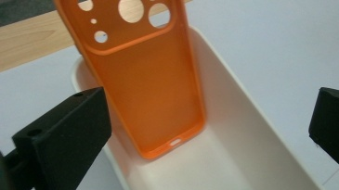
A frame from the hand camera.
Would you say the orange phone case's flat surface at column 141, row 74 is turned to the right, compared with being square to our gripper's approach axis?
yes
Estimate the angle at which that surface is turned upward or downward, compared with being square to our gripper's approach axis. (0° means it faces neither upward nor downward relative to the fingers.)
17 degrees down
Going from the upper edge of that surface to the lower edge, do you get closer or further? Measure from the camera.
further
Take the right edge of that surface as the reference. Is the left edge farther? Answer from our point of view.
no
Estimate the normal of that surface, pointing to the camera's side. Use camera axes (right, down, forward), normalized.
x=0.39, y=0.43, z=-0.82
